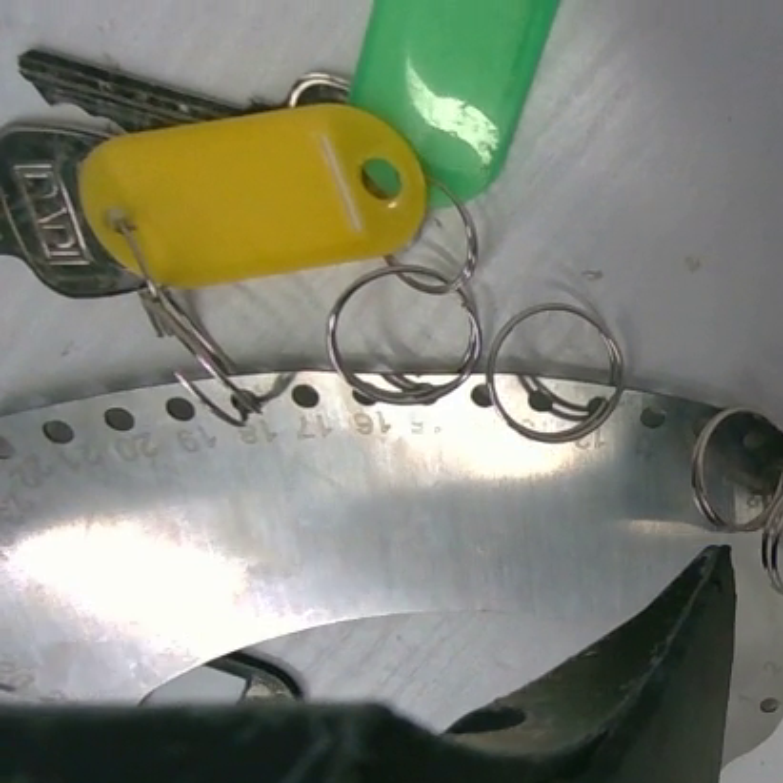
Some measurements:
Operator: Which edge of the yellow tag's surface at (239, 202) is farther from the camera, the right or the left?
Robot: left
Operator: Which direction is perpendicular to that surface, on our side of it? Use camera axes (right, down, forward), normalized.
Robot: x=-0.34, y=0.35, z=-0.88
